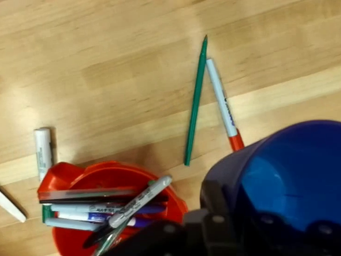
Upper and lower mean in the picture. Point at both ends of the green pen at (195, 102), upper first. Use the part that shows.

(206, 35) and (186, 165)

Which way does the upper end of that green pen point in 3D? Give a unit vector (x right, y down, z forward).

x=0.13, y=-0.99, z=-0.10

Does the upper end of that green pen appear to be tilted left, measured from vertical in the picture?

Nope.

